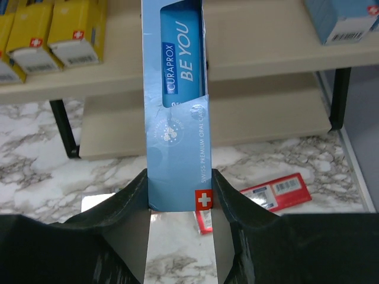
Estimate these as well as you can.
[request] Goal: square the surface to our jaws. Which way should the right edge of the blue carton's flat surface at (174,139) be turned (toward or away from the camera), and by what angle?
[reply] turn it 1° toward the camera
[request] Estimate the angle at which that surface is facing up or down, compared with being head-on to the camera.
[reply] 5° up
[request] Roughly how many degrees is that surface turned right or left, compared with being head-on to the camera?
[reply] 3° left
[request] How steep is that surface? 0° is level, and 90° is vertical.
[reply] 17°
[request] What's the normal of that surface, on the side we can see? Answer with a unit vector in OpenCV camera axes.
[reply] [0.00, -0.08, -1.00]
